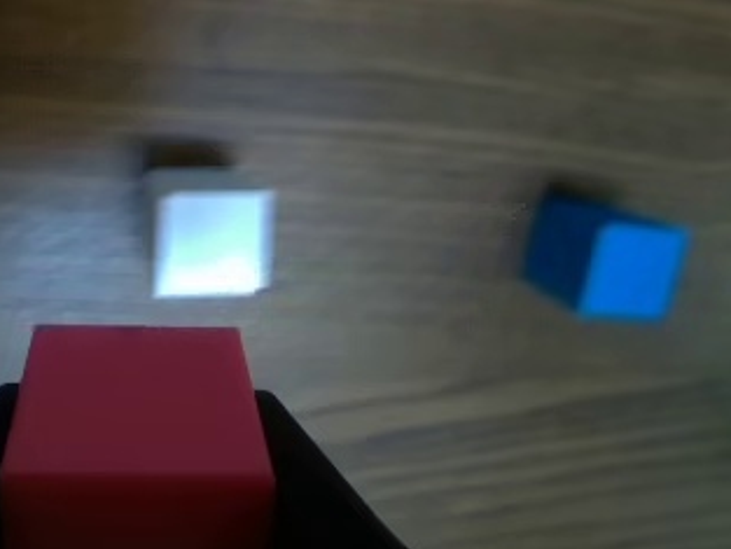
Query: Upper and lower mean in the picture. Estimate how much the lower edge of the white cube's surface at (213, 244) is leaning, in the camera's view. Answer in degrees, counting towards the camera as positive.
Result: -18
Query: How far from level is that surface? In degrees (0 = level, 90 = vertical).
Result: 1°.
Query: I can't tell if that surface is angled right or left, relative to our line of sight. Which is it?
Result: Right.
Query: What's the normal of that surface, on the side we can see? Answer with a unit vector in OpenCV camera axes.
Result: (0.40, 0.33, -0.85)
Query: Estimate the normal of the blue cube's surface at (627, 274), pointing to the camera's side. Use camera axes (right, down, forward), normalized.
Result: (0.38, 0.33, -0.86)
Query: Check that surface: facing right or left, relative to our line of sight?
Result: Right.
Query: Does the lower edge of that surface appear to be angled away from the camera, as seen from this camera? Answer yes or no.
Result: Yes.
